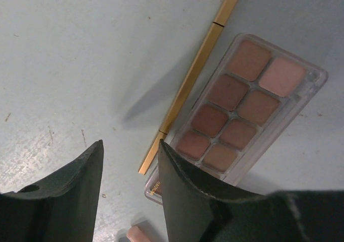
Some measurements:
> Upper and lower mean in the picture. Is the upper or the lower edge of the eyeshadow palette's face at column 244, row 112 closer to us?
Upper.
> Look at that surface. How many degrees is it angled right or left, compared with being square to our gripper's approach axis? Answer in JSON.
{"direction": "left", "degrees": 11}
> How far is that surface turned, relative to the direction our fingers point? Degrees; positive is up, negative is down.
28
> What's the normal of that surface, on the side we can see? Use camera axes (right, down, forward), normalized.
[0.00, 0.39, -0.92]
